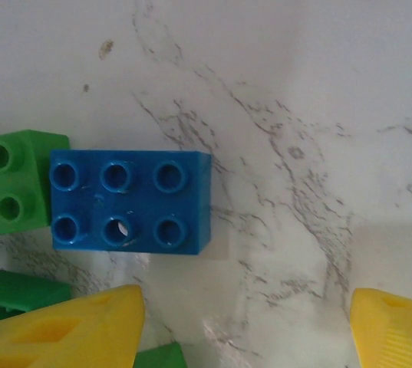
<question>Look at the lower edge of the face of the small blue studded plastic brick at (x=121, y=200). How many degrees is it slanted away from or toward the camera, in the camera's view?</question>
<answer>5° away</answer>
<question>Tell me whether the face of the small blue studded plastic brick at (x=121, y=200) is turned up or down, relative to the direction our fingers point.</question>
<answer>up</answer>
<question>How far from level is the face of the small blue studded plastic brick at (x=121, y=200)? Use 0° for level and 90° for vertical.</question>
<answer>1°</answer>
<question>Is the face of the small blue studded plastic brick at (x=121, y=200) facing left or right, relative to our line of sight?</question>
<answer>left</answer>
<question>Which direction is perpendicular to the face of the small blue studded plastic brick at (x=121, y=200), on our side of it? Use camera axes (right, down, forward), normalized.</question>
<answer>x=-0.20, y=0.03, z=-0.98</answer>
